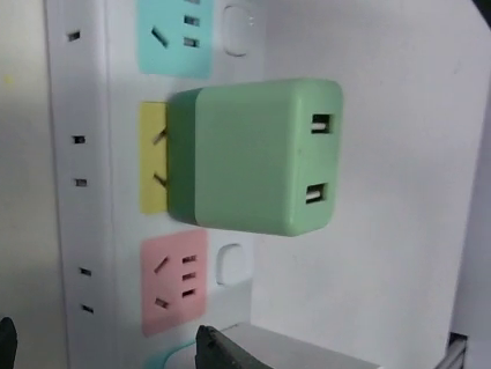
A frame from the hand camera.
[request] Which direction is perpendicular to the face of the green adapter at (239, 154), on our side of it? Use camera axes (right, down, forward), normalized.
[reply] (-0.42, 0.07, -0.90)
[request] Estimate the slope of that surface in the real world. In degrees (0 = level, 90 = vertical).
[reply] 81 deg
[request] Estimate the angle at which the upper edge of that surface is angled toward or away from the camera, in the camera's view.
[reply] toward by 1 deg
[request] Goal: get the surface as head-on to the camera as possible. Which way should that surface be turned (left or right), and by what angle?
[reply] turn it right by 26 deg
